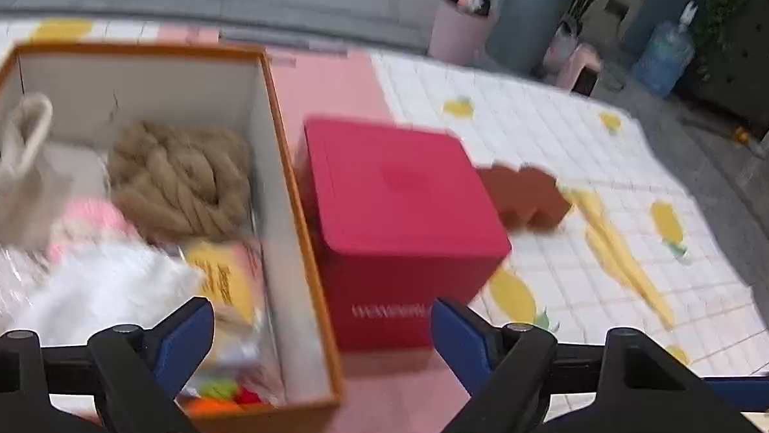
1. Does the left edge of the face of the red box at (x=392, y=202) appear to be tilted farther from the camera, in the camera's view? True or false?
false
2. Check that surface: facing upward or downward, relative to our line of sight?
up
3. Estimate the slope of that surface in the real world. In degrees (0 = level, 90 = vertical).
1 degree
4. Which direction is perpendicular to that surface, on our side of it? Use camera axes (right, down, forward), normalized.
[0.32, -0.67, -0.67]
